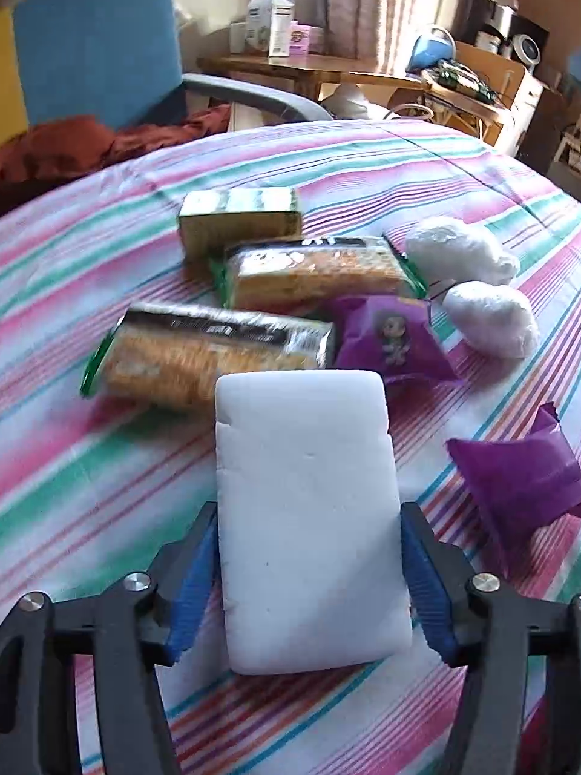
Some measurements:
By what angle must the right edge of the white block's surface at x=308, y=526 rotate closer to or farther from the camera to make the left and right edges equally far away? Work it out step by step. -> Normal (right, down, forward): x=0.05, y=-0.41, z=-0.91
Result: turn it closer to the camera by 5°
